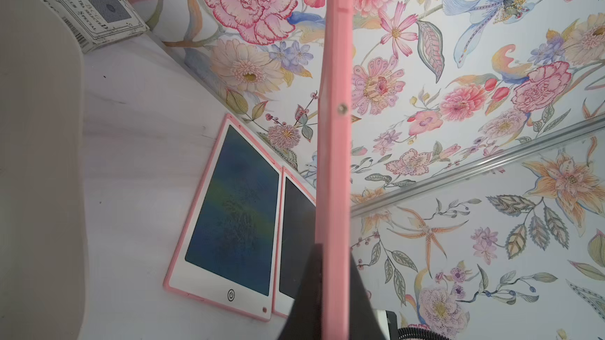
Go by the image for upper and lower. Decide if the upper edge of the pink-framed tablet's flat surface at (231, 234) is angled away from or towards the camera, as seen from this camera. Away from the camera
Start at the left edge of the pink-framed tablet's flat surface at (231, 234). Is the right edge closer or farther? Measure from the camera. Farther
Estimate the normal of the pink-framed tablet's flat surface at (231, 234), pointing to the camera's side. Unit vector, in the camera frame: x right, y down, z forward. [0.86, -0.33, -0.39]
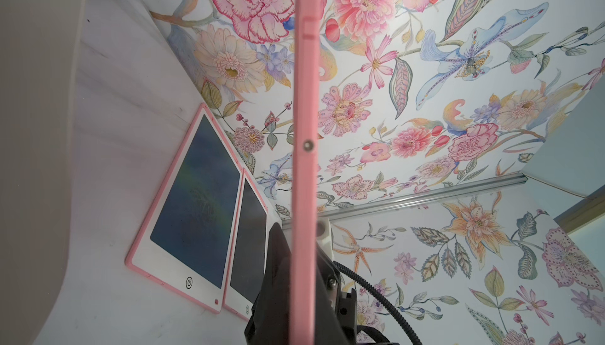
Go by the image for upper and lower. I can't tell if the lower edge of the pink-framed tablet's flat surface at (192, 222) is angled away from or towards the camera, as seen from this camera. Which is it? Towards the camera
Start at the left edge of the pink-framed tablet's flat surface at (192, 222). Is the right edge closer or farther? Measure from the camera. Farther
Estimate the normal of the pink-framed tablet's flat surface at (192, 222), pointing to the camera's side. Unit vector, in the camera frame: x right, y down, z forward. [0.97, -0.20, -0.10]
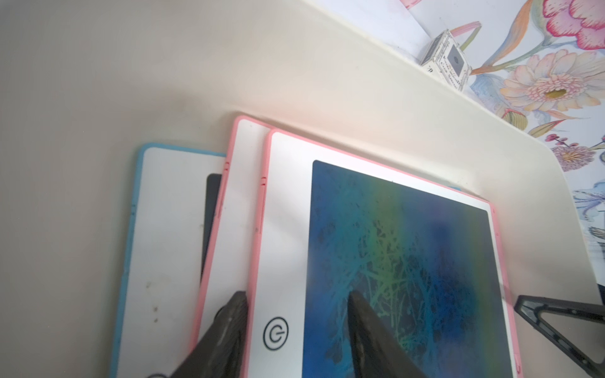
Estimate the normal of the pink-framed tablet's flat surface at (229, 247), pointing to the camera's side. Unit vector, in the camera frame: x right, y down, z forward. [0.40, -0.23, -0.89]
